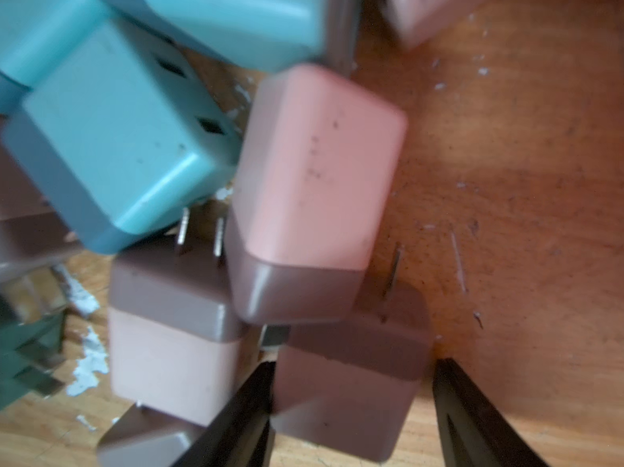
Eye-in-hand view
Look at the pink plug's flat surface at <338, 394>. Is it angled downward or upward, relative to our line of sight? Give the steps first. Normal (right, down, forward): [-0.23, 0.24, -0.94]
Result: downward
